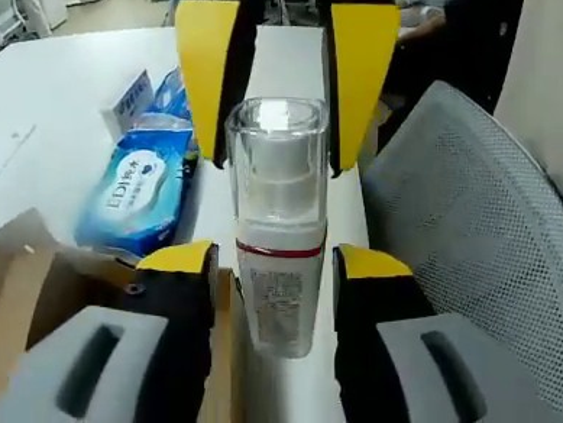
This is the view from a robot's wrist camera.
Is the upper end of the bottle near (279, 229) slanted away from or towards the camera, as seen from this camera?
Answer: Towards
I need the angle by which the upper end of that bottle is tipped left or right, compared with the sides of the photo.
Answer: Left by 2°
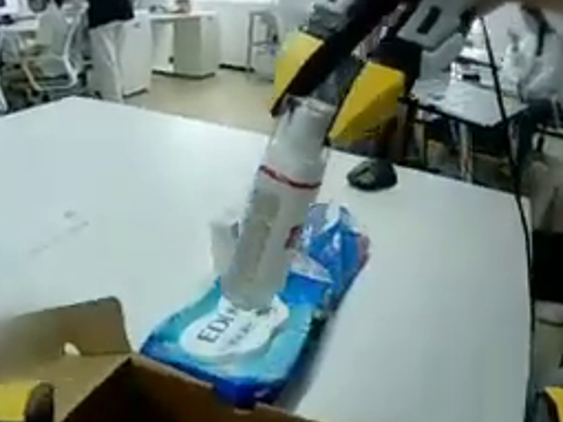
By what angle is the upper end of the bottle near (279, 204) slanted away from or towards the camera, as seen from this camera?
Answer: Towards by 11°
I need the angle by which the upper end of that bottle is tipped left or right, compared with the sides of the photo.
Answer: Right by 19°
